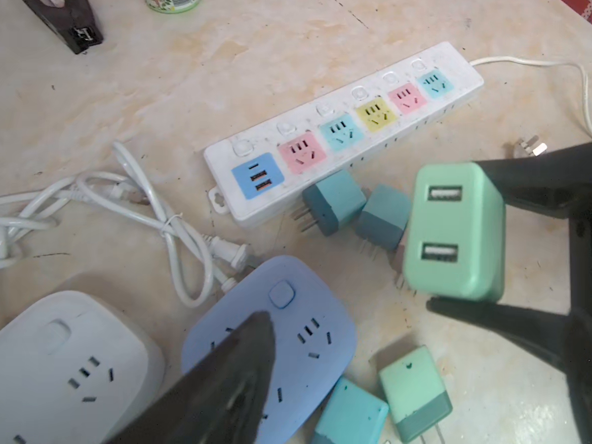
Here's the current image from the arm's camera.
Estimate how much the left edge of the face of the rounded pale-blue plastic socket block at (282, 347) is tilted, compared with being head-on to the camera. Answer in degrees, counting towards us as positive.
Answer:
-8
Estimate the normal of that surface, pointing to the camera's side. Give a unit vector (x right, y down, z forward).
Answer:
(-0.11, -0.36, -0.93)
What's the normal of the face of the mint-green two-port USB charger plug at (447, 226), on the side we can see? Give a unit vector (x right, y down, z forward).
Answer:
(-0.67, -0.23, -0.70)
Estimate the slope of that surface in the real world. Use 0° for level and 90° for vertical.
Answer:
36°
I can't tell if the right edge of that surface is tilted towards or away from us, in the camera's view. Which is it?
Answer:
towards
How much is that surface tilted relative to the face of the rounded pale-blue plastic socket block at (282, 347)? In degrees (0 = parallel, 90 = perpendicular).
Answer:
36°
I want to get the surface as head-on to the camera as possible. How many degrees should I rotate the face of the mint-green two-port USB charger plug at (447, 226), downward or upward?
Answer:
turn it down by 11°
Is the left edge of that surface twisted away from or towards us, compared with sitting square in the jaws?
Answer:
away
